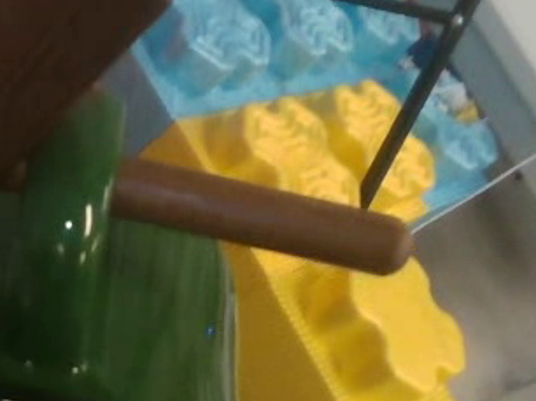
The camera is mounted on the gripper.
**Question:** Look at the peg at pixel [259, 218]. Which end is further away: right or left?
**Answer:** right

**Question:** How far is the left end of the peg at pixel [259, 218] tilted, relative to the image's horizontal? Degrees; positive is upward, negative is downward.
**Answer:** 12

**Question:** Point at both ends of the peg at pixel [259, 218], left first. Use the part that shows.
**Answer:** [116, 186] and [410, 251]

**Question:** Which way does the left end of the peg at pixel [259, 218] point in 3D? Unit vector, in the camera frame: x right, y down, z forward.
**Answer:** x=-0.96, y=-0.23, z=-0.16

